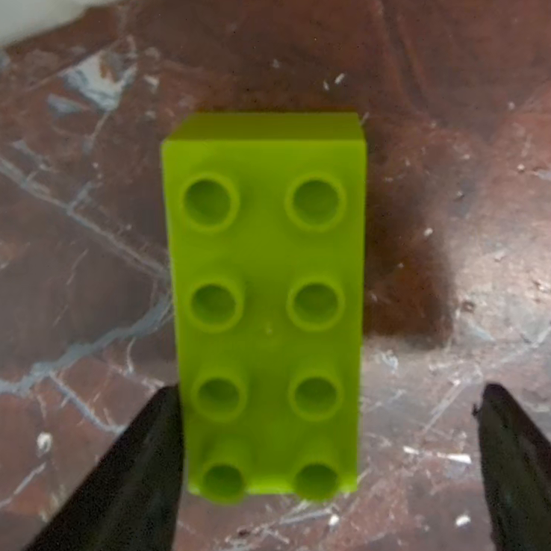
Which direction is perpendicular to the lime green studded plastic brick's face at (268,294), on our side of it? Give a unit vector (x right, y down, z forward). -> [-0.06, 0.47, -0.88]
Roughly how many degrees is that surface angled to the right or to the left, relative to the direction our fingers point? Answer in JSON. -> {"direction": "right", "degrees": 2}
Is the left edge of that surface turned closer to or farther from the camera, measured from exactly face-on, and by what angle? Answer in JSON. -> {"direction": "farther", "degrees": 5}
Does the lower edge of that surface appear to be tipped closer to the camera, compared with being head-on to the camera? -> no
